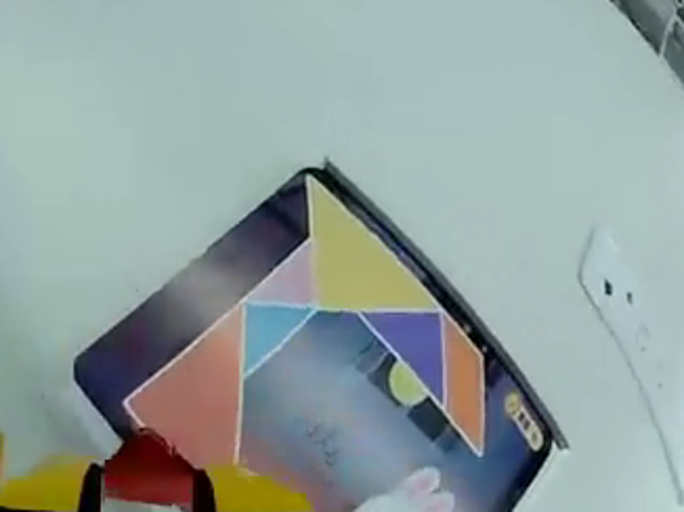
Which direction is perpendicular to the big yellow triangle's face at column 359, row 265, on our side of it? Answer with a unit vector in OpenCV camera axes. [0.33, -0.37, -0.87]
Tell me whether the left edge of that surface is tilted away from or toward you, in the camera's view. Toward.
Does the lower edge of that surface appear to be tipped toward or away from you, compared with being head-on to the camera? Toward.
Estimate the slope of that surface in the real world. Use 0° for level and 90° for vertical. 2°.
